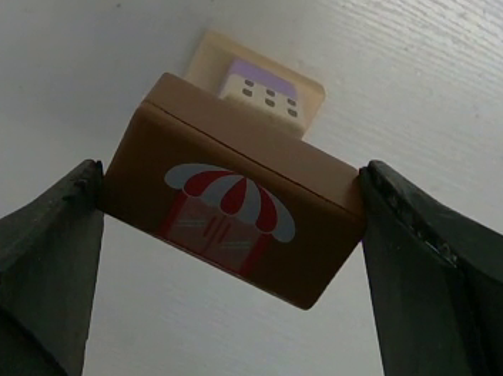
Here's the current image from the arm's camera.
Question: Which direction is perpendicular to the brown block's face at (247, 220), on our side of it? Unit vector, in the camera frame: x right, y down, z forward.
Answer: x=-0.10, y=0.47, z=-0.88

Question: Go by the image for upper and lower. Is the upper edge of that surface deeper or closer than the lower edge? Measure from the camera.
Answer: closer

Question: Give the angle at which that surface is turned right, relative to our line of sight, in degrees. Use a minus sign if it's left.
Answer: -7

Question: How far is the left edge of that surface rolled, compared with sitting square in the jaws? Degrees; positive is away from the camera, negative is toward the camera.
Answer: 7

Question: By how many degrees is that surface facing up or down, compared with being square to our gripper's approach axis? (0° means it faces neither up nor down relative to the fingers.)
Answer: 30 degrees up

